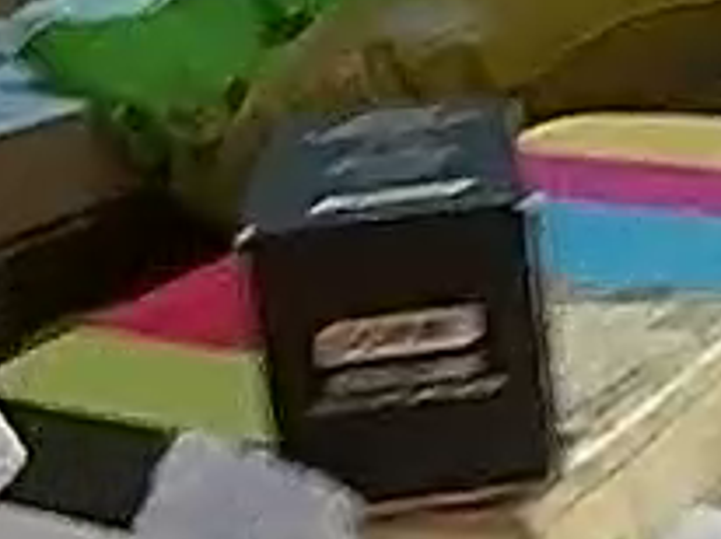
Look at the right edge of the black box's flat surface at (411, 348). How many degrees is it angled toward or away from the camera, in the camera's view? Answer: 4 degrees toward
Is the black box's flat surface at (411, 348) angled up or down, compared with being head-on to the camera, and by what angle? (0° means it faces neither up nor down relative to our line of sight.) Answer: 11 degrees down
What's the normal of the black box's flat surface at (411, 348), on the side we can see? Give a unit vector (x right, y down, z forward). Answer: [-0.09, 0.16, -0.98]
